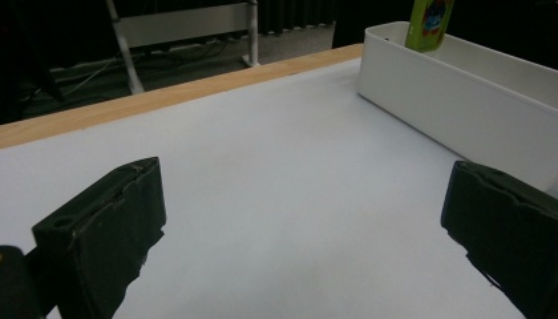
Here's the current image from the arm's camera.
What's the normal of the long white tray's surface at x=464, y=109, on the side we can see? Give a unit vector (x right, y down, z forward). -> (-0.83, 0.39, -0.39)
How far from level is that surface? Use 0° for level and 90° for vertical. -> 87°
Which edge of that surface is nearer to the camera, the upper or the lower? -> the upper edge
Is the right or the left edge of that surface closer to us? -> the right edge
